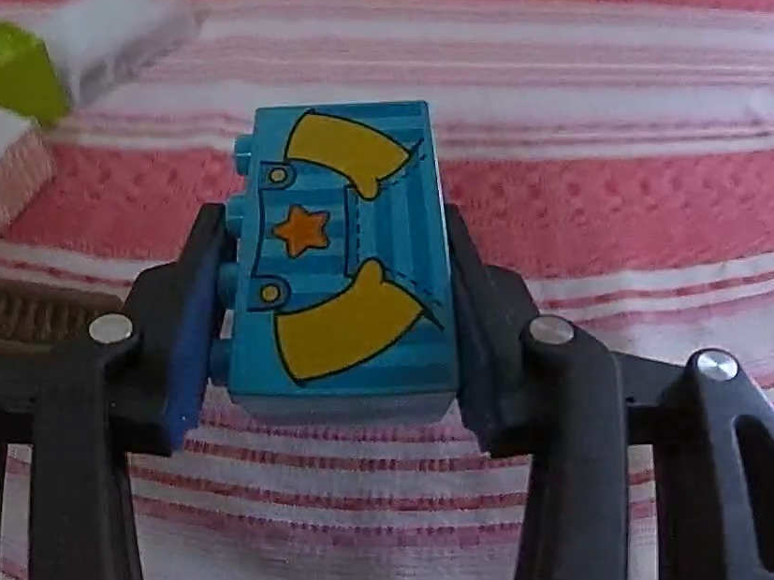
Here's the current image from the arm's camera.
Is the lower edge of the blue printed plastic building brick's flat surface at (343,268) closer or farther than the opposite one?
closer
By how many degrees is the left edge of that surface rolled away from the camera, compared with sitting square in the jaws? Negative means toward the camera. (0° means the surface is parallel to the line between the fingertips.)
4
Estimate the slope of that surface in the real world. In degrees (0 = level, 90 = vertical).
9 degrees
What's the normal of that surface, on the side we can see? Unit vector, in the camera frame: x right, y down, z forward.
[0.01, -0.40, -0.92]
